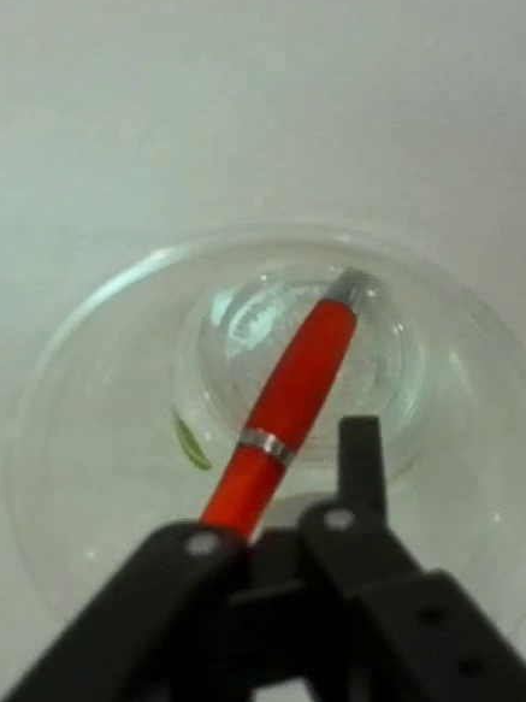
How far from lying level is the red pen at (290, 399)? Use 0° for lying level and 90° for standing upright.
49°.
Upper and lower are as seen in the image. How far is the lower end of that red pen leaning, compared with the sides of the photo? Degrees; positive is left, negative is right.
26
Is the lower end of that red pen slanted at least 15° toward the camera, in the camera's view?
Yes.
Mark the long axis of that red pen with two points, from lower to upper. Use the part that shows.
(225, 533) and (354, 268)
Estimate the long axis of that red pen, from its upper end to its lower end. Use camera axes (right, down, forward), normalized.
x=-0.40, y=0.77, z=-0.50
